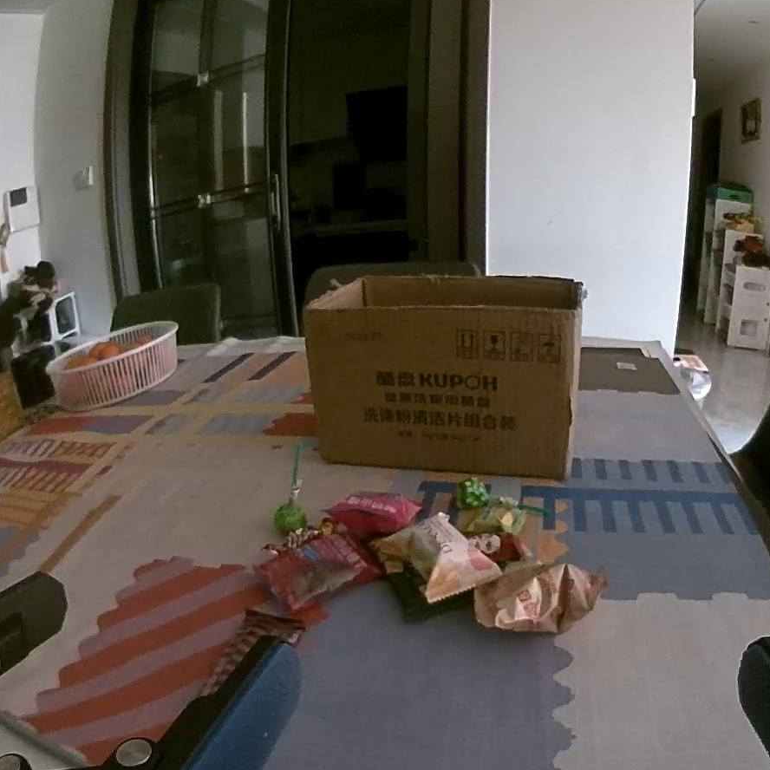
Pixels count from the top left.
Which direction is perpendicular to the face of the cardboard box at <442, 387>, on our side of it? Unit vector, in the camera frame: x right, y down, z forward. (-0.33, 0.38, -0.86)
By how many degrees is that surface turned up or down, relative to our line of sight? Down by 23°
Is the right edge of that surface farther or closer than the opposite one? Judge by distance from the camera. Closer
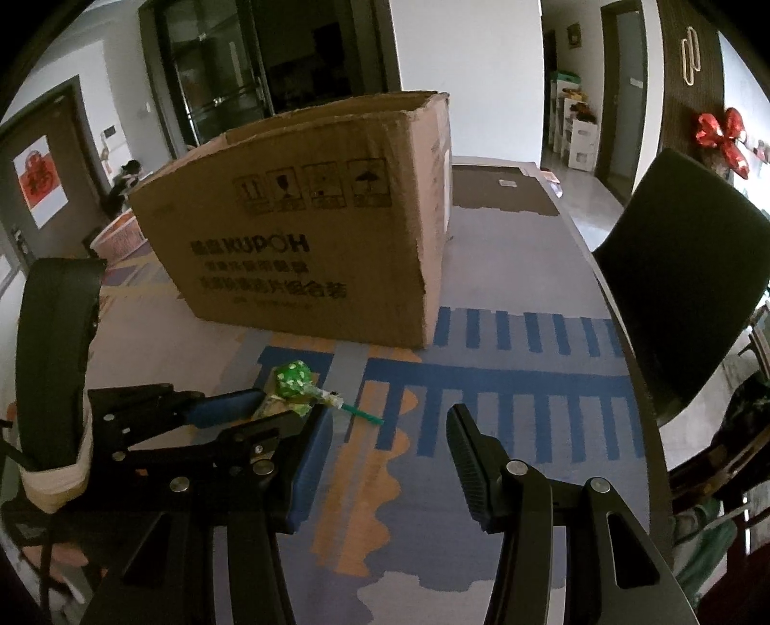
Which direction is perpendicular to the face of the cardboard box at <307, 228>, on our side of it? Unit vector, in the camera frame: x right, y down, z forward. (-0.26, 0.73, -0.64)
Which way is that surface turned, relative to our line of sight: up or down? Down
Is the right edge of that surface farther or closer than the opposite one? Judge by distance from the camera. Closer
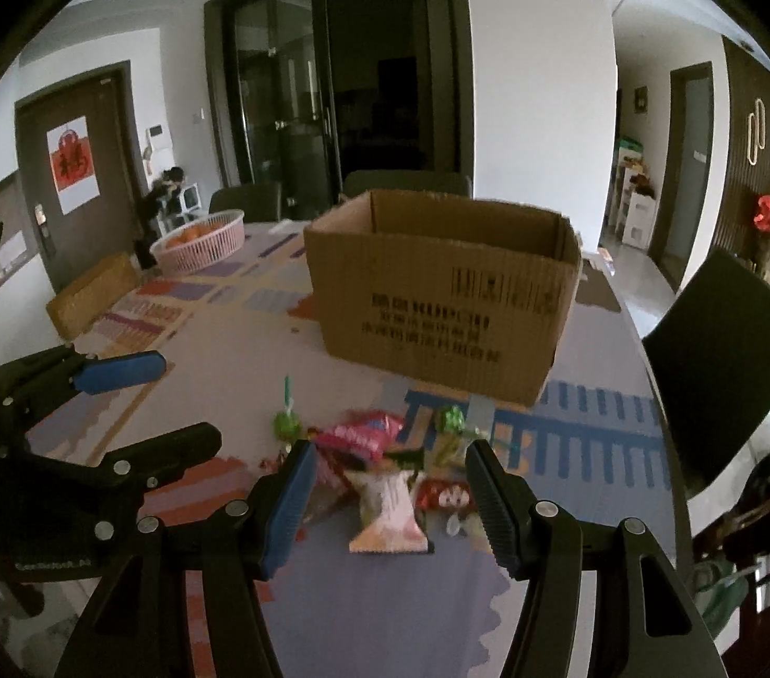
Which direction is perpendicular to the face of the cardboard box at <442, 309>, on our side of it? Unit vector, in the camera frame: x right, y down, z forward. (-0.40, 0.61, -0.68)
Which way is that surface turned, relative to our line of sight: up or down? Down
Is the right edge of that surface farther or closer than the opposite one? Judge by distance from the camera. Closer
